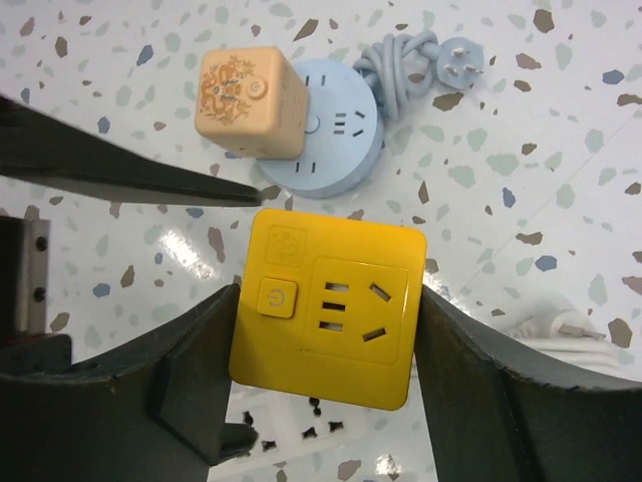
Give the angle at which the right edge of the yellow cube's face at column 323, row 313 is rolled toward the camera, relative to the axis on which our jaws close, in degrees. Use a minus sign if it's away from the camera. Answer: 3
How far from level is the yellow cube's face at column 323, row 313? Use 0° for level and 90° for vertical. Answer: 4°
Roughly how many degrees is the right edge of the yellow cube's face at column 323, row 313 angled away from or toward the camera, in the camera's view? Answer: 4° toward
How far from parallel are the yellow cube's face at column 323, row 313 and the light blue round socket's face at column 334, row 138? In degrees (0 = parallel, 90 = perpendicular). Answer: 12°
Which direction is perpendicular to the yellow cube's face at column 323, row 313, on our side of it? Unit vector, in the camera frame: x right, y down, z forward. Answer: x=-0.07, y=-0.11, z=-0.99
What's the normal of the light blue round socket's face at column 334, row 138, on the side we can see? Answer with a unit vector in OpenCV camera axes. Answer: x=-0.27, y=-0.06, z=-0.96
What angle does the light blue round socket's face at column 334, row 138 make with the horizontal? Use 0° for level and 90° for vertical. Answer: 9°
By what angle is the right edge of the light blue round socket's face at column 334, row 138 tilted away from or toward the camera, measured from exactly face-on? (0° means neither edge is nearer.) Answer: 15° toward
